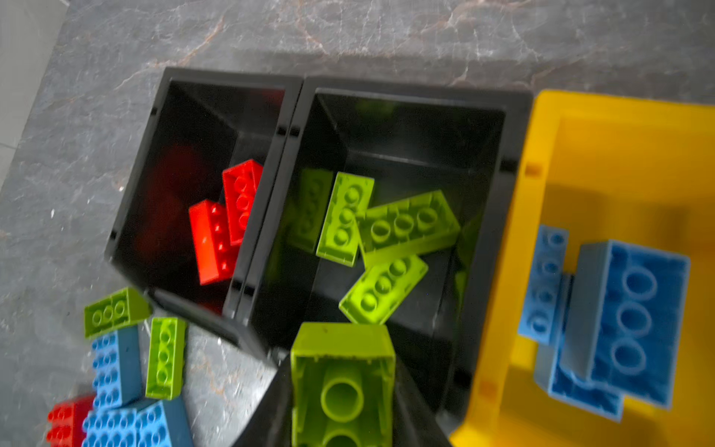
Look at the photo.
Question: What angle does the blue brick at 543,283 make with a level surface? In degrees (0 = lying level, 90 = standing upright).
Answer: 1°

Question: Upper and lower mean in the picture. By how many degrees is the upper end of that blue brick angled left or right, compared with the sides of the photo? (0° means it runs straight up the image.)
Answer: right by 10°

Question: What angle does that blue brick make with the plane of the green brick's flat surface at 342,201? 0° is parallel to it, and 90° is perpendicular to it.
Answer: 3°

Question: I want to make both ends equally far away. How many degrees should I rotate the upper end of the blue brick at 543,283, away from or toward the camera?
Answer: turn it toward the camera by 4°

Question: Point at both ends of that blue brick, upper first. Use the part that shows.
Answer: 553,226 and 533,340

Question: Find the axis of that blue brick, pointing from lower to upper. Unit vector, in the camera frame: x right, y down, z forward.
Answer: x=0.25, y=-0.96, z=0.11

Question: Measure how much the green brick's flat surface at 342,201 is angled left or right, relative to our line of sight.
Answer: left by 16°

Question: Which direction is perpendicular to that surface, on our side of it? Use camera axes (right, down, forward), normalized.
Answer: x=-0.21, y=-0.10, z=-0.97

